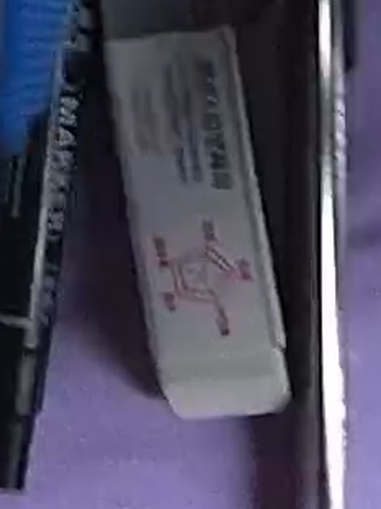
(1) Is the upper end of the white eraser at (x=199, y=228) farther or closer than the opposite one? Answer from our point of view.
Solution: Closer
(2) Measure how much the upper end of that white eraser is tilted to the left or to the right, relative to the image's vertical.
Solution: Left by 12 deg
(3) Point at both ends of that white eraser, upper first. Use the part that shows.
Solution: (x=162, y=34) and (x=241, y=417)
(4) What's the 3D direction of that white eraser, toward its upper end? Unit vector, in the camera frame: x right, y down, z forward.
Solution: (-0.17, -0.96, -0.23)
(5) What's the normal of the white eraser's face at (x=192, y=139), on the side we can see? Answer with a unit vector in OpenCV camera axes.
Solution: (0.02, 0.17, -0.99)
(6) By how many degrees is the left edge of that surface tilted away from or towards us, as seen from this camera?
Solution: Towards by 1 deg
